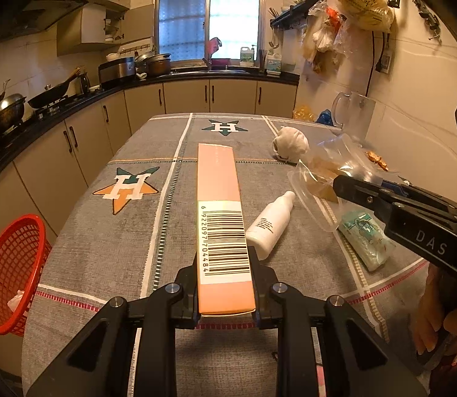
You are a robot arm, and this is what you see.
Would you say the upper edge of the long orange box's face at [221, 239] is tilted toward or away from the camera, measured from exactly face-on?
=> away from the camera
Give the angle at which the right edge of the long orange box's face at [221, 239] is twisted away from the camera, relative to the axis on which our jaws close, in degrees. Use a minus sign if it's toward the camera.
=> 5
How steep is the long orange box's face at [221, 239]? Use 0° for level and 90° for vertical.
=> 14°
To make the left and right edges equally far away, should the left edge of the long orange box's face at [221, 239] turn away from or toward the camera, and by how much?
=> turn it 5° away from the camera
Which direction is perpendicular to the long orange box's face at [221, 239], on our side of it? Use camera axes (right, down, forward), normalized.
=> [0.11, -0.57, -0.81]
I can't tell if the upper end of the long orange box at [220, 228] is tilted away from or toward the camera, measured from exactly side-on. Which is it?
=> away from the camera
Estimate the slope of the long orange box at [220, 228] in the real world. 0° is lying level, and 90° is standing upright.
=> 14°
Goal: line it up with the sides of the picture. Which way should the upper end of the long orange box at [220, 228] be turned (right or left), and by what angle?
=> turn it 3° right
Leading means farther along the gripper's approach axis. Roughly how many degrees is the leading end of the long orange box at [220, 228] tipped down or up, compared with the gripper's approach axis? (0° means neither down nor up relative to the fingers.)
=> 41° up
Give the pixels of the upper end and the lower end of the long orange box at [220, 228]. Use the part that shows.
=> [216, 142] and [224, 315]
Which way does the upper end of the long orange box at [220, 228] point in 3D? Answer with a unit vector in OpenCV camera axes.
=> [-0.06, -0.82, 0.57]
